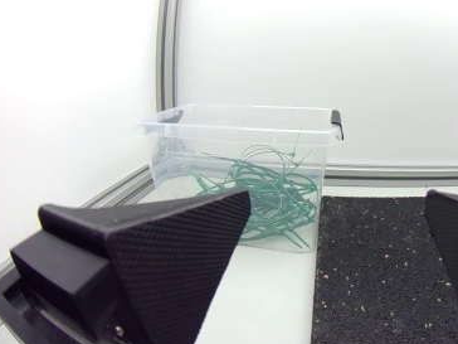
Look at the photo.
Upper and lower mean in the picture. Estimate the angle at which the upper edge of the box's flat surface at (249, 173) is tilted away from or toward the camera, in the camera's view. 30° toward the camera
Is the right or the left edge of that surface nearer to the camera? the right edge
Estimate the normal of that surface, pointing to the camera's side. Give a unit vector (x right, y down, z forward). [-0.36, 0.48, -0.80]
